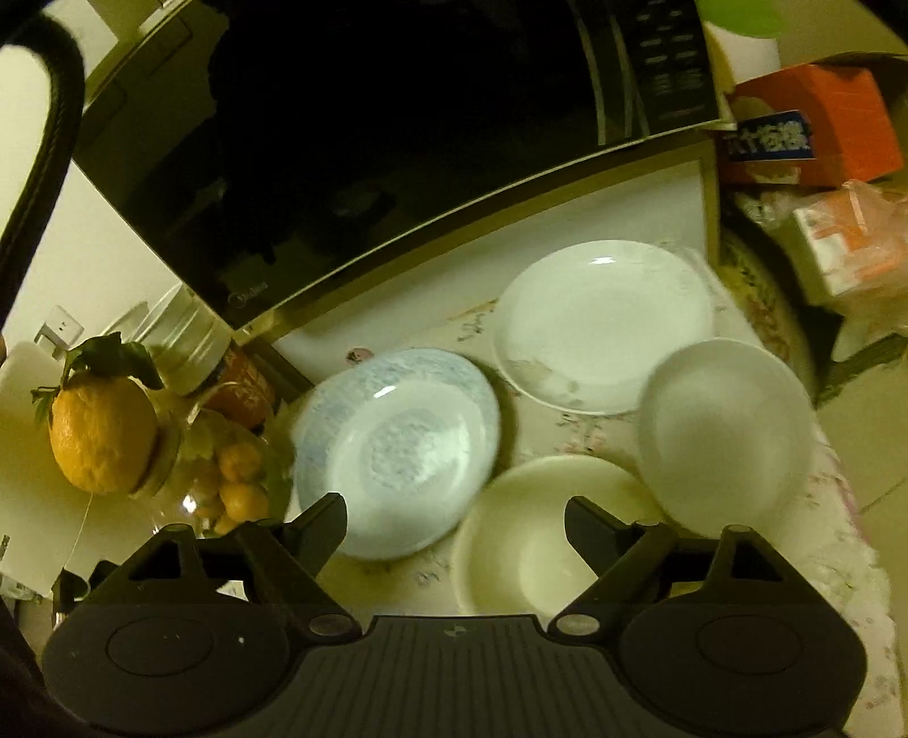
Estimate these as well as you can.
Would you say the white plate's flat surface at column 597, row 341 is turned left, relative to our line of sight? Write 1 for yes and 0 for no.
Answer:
1
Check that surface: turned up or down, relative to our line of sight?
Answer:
Up
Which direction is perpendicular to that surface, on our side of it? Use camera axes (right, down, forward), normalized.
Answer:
(-0.40, -0.58, -0.71)
